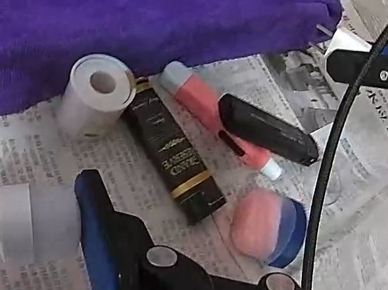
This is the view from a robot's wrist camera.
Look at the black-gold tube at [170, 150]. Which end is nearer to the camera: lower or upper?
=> the lower end
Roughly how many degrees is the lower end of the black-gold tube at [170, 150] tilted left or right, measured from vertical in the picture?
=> right by 31 deg
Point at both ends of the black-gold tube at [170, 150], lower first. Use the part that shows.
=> [208, 216] and [129, 85]
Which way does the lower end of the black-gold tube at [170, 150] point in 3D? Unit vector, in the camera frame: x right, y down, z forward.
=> [0.54, 0.82, -0.17]
